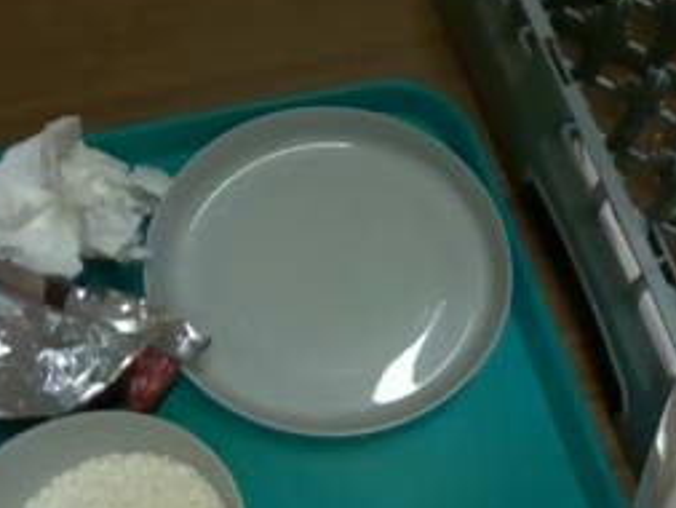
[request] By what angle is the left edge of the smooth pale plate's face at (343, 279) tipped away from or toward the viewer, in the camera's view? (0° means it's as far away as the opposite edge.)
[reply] 0°.
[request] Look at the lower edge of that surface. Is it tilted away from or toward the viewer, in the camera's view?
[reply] Toward the viewer.
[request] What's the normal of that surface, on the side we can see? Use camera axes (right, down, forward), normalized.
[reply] x=0.00, y=-0.38, z=-0.92
